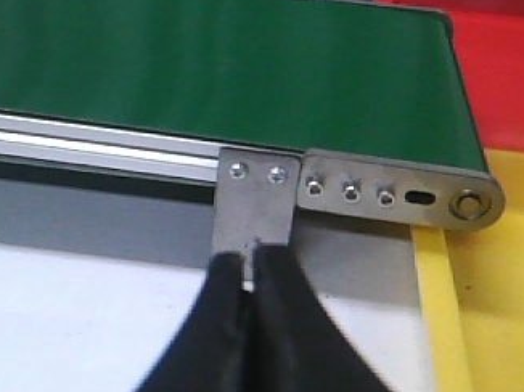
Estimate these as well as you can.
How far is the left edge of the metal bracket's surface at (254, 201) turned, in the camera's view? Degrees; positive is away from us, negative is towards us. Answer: 6
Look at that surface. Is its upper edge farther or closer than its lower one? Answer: closer
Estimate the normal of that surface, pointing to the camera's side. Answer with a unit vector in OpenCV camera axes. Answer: x=-0.07, y=0.59, z=-0.80
